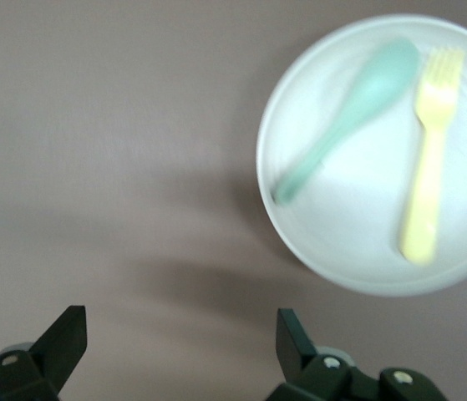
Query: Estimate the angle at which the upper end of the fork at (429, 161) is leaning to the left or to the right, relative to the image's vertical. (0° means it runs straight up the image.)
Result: right by 9°
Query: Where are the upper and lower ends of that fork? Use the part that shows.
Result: (447, 47) and (414, 263)
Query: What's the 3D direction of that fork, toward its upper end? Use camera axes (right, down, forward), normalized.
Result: (0.11, -0.99, -0.04)
